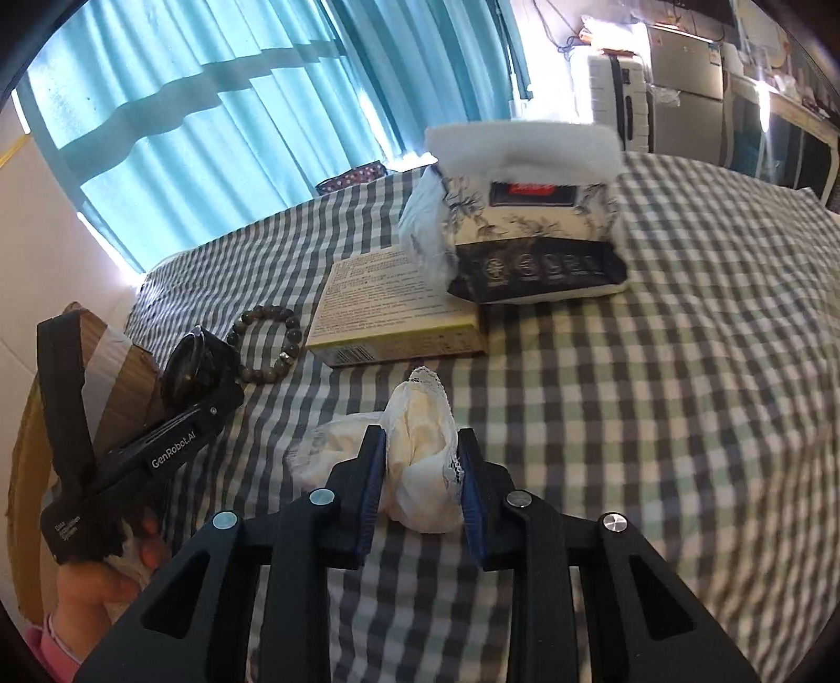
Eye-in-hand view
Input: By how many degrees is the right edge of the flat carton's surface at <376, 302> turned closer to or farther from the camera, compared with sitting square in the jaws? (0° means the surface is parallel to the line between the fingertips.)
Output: 22 degrees closer
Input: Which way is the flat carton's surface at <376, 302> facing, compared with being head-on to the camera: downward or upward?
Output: Up
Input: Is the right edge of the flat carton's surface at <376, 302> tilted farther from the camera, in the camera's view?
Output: Nope
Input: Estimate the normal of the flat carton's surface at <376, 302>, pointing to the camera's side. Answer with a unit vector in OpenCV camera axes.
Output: [-0.37, -0.52, -0.77]
